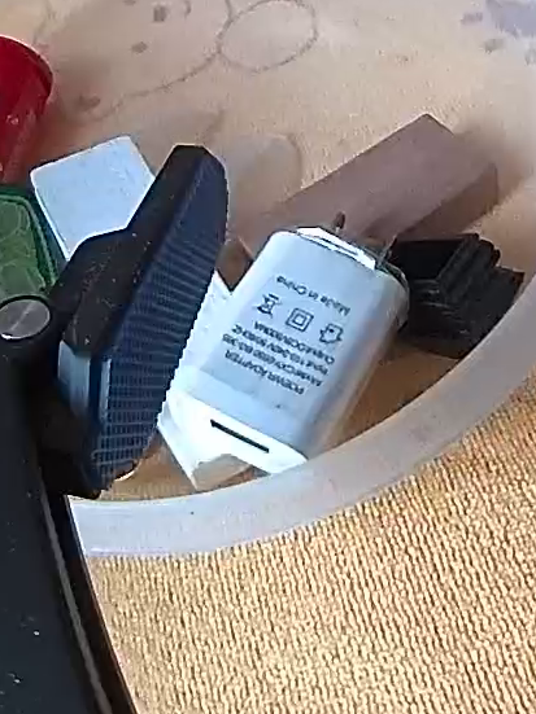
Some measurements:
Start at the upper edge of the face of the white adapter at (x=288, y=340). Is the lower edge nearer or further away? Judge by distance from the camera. Nearer.
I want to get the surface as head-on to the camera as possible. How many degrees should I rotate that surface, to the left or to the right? Turn it 3 degrees right.
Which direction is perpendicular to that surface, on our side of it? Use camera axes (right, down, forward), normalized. [-0.07, -0.44, -0.90]
